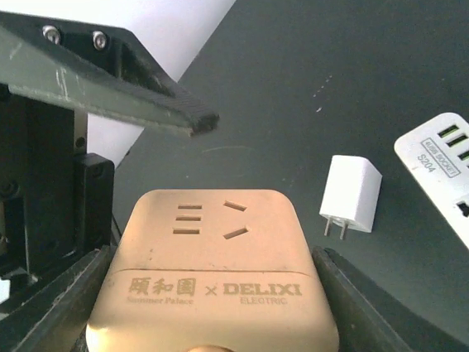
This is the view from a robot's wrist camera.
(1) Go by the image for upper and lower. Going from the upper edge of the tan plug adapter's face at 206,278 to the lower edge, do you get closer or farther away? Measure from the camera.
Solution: closer
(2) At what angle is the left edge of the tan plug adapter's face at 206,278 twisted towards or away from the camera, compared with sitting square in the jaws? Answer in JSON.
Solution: {"direction": "none", "degrees": 0}
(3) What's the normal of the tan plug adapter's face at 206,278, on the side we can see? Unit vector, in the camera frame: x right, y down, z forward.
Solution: x=0.03, y=-0.84, z=-0.54
